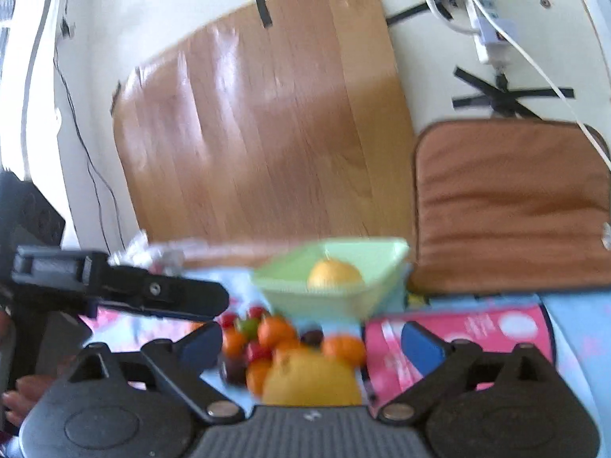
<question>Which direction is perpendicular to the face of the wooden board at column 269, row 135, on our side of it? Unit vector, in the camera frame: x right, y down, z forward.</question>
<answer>x=-0.42, y=0.35, z=-0.84</answer>
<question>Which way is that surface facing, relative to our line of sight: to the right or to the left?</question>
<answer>To the left.</answer>
